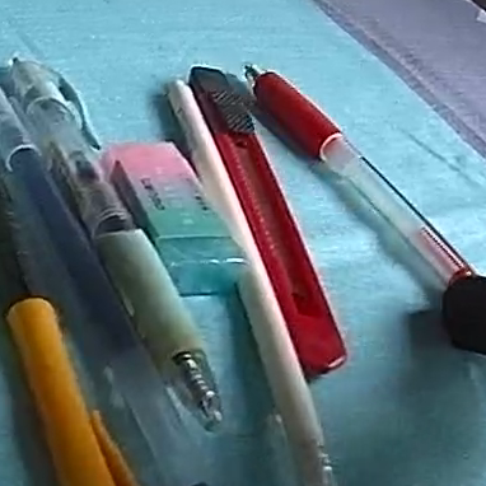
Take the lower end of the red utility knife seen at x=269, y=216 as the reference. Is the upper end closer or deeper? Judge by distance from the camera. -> Deeper
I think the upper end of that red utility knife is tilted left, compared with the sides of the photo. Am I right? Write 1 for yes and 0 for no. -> 1
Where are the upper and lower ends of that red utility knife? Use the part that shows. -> x=206, y=63 and x=324, y=373
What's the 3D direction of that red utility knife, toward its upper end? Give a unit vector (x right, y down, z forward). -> [-0.23, -0.70, 0.68]
